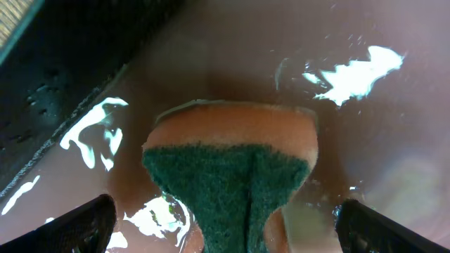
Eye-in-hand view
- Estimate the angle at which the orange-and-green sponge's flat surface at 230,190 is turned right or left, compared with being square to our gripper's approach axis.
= 5° left
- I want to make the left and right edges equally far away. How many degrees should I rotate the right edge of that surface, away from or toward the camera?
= turn it 4° away from the camera
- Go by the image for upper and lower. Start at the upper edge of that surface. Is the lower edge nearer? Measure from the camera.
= nope
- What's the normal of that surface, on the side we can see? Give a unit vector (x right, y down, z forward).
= (-0.09, 0.24, -0.97)
